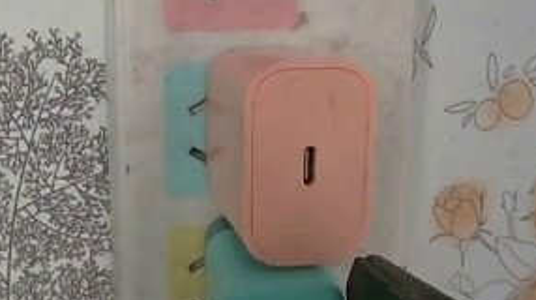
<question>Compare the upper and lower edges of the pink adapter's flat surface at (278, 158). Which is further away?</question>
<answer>the lower edge</answer>
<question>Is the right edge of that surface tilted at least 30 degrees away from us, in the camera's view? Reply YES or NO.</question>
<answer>NO</answer>
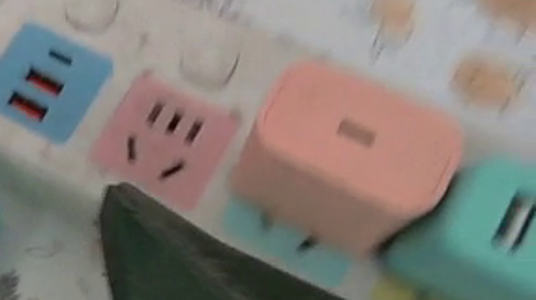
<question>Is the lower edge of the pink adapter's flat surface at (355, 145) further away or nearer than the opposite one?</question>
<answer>nearer</answer>
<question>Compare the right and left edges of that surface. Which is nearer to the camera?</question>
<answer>the left edge</answer>
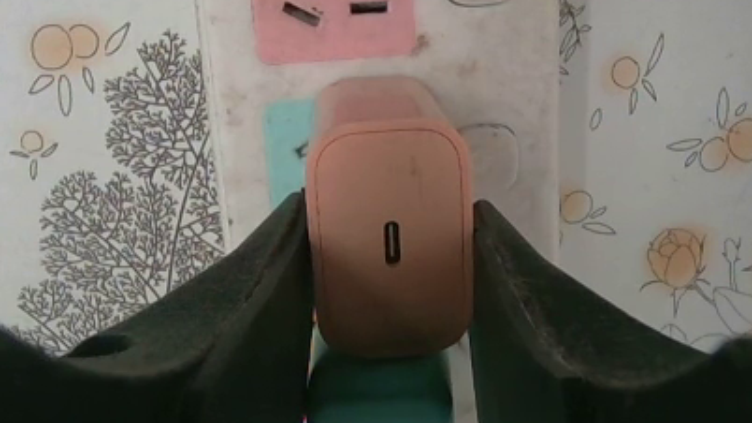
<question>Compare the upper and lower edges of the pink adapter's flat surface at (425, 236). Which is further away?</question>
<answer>the lower edge</answer>
